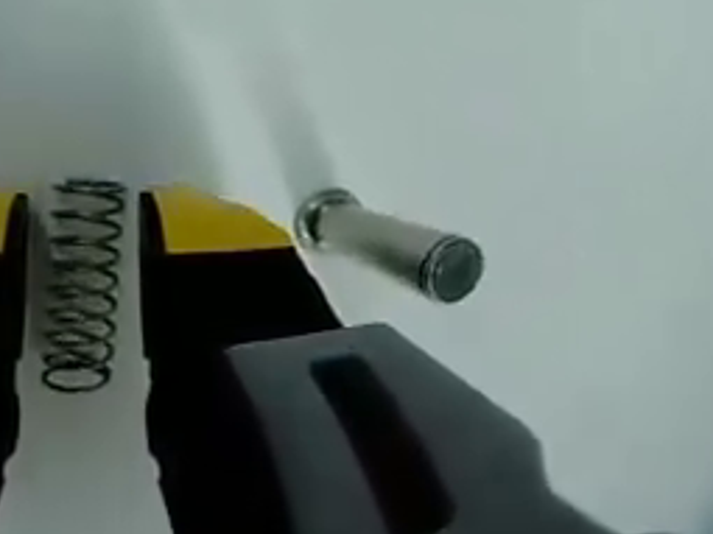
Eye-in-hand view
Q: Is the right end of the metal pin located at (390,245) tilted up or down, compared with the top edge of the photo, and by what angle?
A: Down by 21°.
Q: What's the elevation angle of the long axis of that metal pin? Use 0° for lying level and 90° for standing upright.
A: 87°.
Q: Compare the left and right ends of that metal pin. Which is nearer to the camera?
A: The right end.
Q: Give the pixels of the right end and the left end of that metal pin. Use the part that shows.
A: (481,277) and (299,209)
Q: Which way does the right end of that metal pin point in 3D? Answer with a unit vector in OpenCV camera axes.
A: [0.47, 0.26, -0.85]
